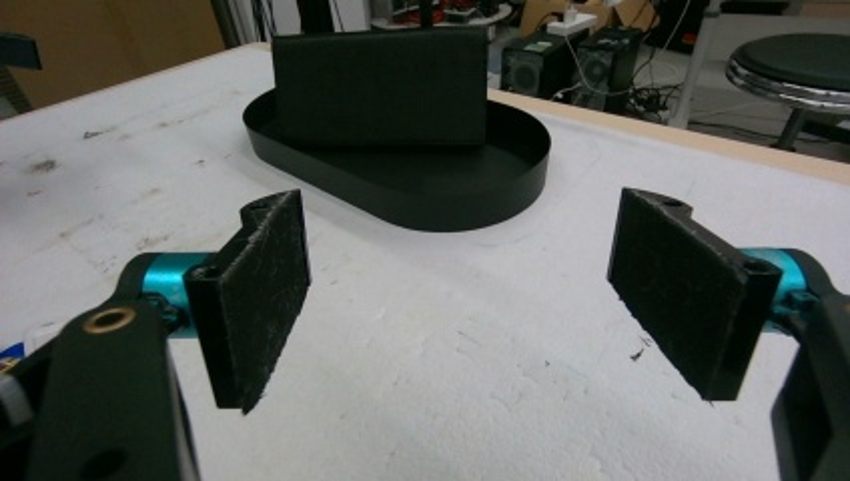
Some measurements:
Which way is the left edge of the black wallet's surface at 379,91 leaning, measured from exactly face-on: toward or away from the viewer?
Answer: away
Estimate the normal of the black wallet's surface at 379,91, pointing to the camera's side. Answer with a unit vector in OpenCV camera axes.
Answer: (-0.18, 0.23, -0.96)
